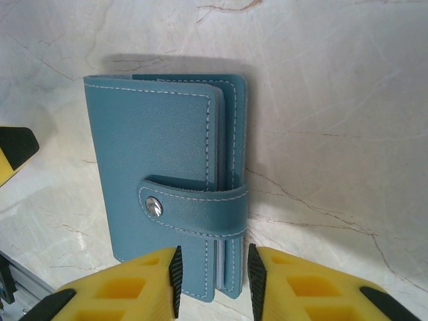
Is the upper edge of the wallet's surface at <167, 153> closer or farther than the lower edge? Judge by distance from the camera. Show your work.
Normal (right, down, forward): [-0.44, 0.33, -0.84]
Result: Closer.
